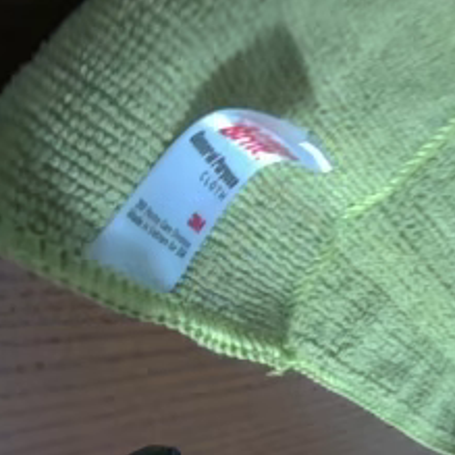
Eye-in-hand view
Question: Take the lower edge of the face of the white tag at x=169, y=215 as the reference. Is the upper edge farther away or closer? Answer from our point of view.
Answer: closer

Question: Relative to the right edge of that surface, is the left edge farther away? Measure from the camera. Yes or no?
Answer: no

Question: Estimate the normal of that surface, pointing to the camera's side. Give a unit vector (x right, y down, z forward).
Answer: x=0.55, y=0.50, z=-0.67

